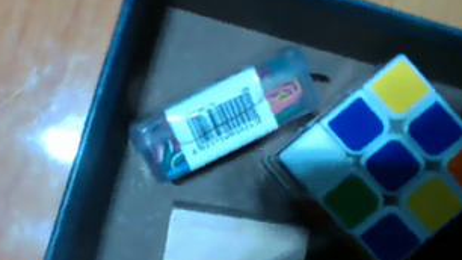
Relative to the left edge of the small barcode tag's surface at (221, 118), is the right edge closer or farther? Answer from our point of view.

Farther

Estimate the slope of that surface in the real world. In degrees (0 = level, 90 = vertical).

6 degrees

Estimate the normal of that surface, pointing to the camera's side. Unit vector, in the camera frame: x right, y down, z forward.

(0.20, -0.01, -0.98)

